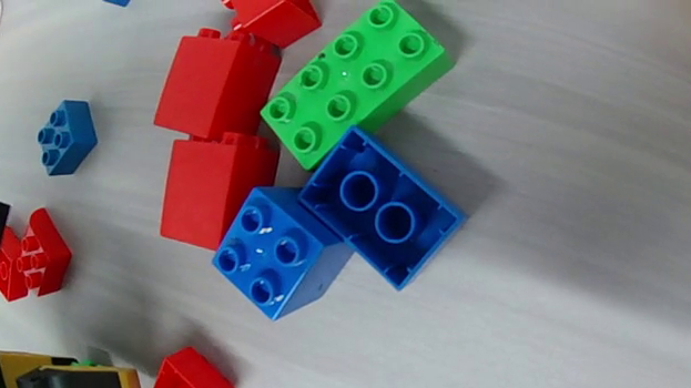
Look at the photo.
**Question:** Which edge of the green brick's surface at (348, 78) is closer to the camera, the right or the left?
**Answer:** the right edge

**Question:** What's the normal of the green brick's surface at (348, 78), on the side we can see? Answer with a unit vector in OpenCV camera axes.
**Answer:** [-0.35, 0.01, -0.94]

